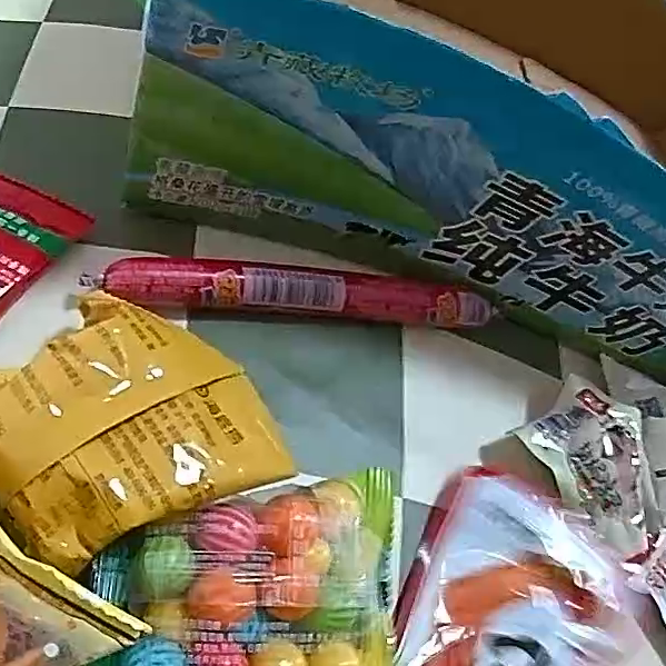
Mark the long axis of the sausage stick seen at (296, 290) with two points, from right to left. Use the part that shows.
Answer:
(493, 321) and (97, 285)
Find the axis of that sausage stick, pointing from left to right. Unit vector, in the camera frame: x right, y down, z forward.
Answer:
(0.91, 0.06, 0.41)
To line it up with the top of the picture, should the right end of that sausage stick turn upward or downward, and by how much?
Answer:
Turn it 5° upward.
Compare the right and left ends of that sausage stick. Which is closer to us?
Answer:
The left end.
